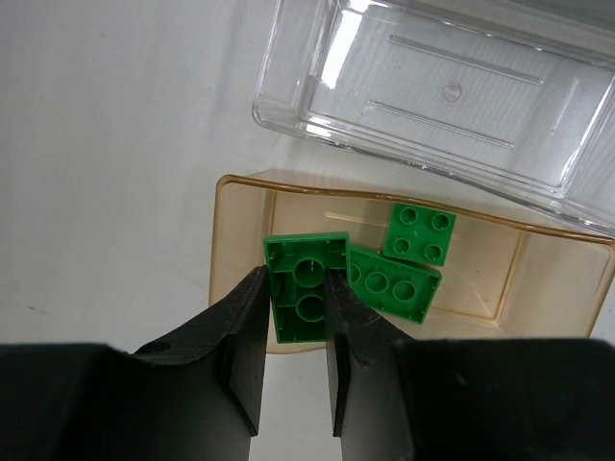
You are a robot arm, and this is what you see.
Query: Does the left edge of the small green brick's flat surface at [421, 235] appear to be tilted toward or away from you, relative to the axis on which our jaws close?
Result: Away from me
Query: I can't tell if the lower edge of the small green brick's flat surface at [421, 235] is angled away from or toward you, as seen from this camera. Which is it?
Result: Away from me
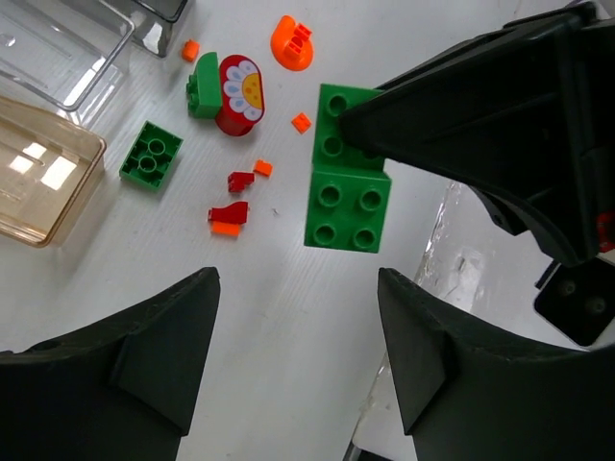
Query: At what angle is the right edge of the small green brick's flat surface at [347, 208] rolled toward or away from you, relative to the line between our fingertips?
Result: Away from me by 1°
